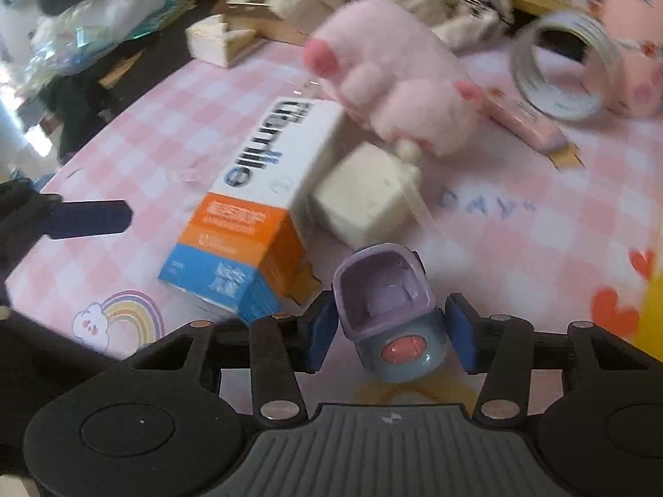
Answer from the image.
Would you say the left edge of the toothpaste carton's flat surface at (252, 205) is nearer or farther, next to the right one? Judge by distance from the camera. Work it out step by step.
Normal (right, down, forward): x=-0.17, y=-0.53, z=-0.83
Result: farther
